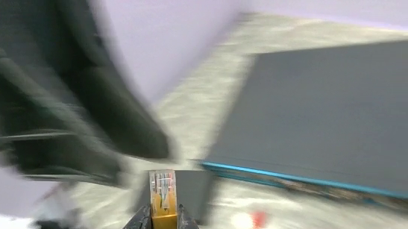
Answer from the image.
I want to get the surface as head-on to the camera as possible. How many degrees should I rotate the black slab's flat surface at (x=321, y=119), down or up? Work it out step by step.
Normal (right, down, forward): x=-0.40, y=-0.66, z=-0.64
Result: turn it down by 41°
